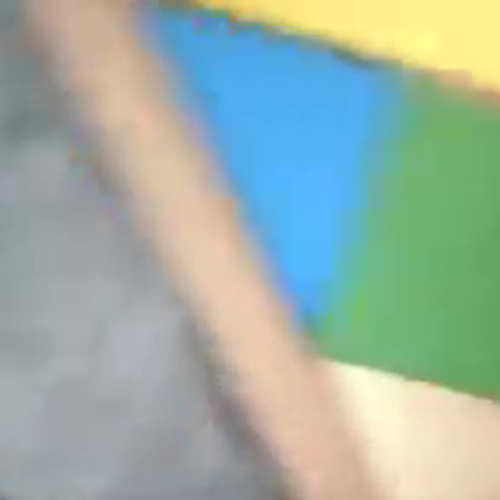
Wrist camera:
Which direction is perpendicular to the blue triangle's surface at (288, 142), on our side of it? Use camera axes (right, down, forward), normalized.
[0.21, 0.13, -0.97]
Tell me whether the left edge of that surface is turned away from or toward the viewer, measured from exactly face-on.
toward the viewer
